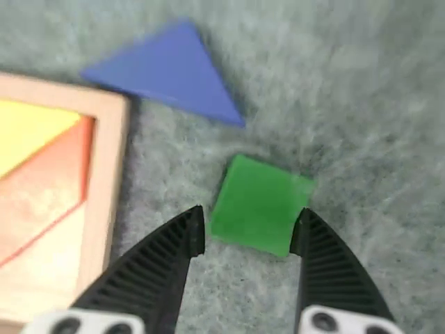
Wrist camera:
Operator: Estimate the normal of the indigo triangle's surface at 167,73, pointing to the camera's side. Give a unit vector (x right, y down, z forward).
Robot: (0.04, 0.12, -0.99)
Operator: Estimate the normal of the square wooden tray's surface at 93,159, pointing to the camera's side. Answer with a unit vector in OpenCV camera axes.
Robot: (0.05, 0.20, -0.98)
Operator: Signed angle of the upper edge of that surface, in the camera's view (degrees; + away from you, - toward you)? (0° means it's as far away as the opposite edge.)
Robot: -11
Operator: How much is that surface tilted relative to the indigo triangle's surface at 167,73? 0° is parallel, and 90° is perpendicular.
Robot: 5 deg.
